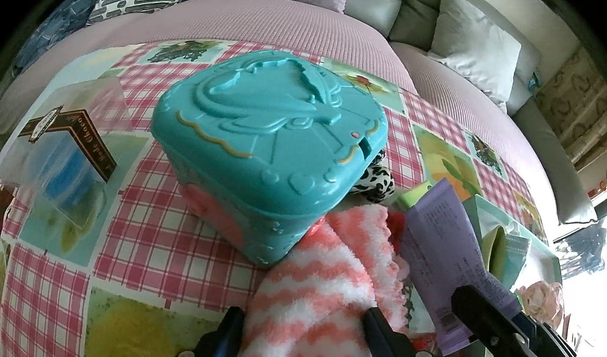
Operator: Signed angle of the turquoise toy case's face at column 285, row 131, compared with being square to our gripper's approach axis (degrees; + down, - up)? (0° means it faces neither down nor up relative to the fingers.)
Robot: -30
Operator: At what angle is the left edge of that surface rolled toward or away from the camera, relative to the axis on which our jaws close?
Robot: Toward by 15°.
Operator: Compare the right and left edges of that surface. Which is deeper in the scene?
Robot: Right.
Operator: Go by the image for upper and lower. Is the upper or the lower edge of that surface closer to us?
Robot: Lower.
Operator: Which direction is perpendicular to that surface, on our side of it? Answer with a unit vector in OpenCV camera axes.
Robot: x=0.27, y=-0.52, z=-0.81
